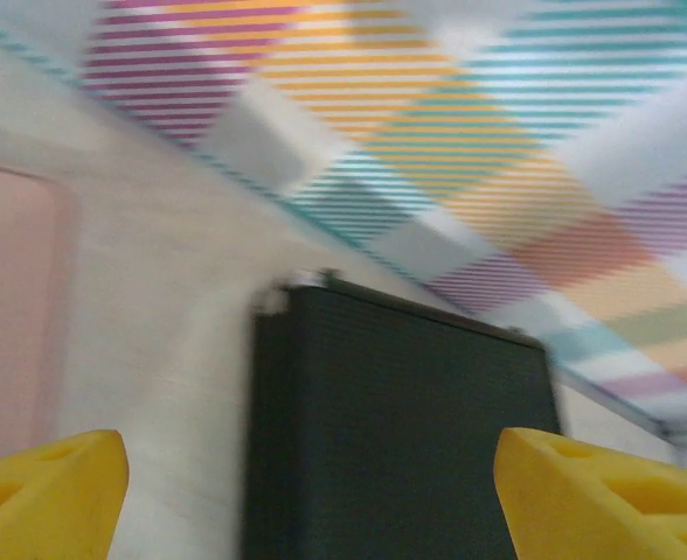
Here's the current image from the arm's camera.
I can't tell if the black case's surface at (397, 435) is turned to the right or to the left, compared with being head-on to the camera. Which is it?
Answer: Right.
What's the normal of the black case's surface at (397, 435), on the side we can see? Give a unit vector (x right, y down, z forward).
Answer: [0.63, -0.31, -0.71]
